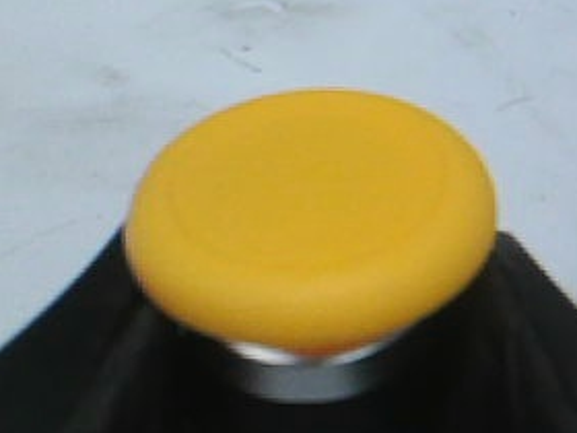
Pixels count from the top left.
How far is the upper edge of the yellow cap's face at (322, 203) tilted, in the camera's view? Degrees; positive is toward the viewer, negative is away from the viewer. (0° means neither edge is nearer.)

-47

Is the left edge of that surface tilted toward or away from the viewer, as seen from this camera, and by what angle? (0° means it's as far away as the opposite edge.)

1° toward

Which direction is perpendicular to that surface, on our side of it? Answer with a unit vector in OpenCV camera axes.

(-0.01, -0.72, -0.70)

